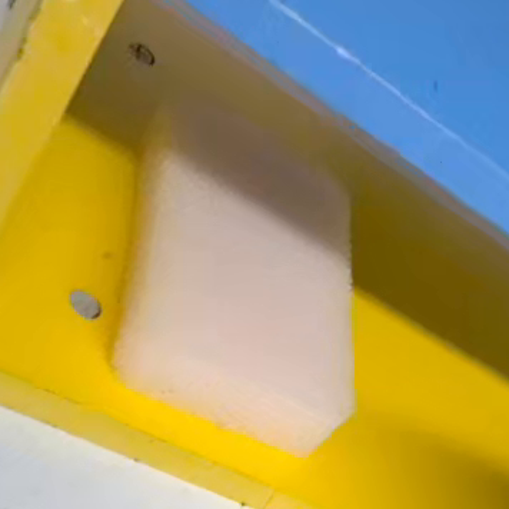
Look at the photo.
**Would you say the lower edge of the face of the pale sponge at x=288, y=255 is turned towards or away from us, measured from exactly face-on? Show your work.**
Normal (right, down, forward): x=0.47, y=-0.61, z=-0.64
Result: Towards us

